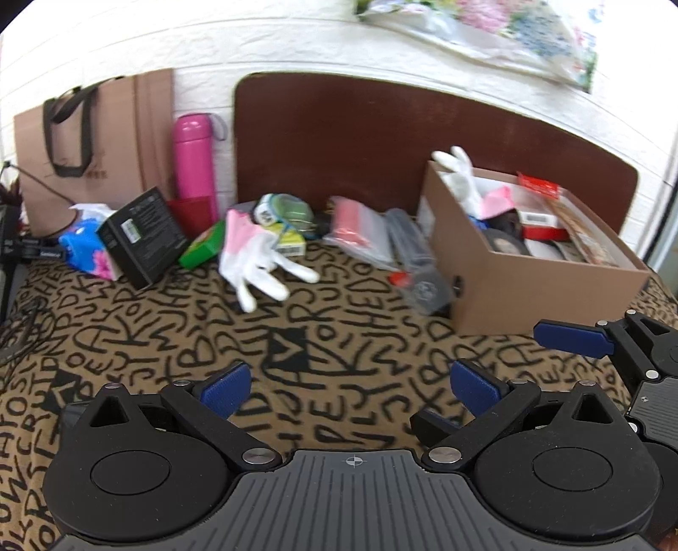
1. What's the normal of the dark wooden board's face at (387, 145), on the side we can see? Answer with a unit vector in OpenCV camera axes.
x=0.01, y=0.57, z=-0.82
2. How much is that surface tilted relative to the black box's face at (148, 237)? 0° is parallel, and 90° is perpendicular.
79 deg
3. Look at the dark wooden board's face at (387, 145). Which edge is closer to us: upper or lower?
The upper edge
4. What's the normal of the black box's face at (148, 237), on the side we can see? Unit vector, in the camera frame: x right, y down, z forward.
x=0.88, y=-0.25, z=-0.40
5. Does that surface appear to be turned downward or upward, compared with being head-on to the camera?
Upward
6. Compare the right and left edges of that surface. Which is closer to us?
The left edge
